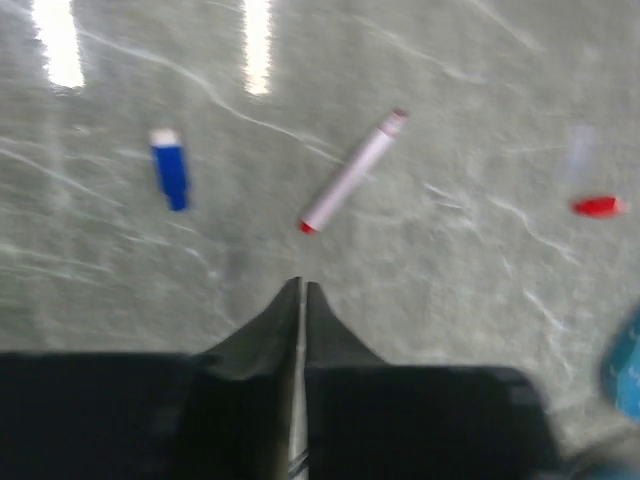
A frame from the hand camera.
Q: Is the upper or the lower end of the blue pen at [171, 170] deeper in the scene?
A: Lower.
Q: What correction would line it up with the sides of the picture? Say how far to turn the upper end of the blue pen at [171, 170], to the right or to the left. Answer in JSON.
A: {"turn": "right", "degrees": 13}
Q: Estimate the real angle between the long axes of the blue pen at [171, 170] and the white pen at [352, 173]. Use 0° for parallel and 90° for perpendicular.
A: 46°.
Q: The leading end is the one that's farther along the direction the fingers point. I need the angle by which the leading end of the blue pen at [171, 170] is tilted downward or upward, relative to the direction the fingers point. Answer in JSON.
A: {"direction": "up", "degrees": 70}
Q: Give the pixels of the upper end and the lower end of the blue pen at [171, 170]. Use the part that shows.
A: [162, 129] and [180, 210]
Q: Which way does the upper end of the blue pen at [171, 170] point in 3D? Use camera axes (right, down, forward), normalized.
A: [-0.03, -0.87, -0.50]
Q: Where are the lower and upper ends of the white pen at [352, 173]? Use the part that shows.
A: [304, 232] and [404, 111]
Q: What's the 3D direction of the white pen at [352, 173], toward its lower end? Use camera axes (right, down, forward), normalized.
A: [-0.63, 0.77, 0.10]
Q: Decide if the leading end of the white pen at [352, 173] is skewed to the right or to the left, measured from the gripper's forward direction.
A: Right.
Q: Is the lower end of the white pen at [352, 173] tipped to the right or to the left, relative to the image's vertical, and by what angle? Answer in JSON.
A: {"direction": "left", "degrees": 39}
